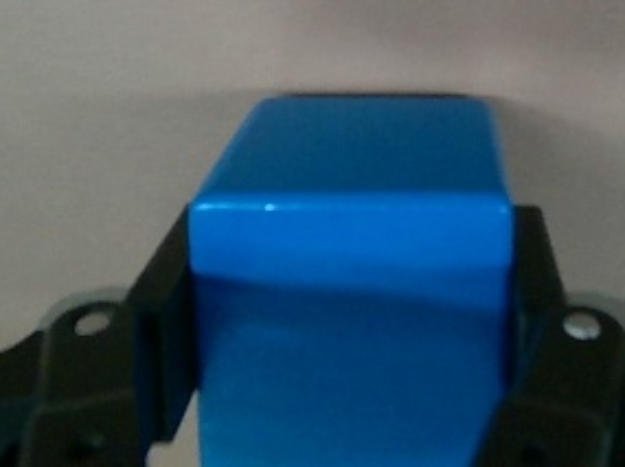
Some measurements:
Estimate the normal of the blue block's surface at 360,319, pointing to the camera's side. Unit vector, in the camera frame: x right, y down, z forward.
[-0.12, 0.39, -0.91]
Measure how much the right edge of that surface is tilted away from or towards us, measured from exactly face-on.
Towards us by 4°.
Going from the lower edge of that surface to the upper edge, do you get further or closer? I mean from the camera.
Closer.
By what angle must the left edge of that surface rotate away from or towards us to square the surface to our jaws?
0°.
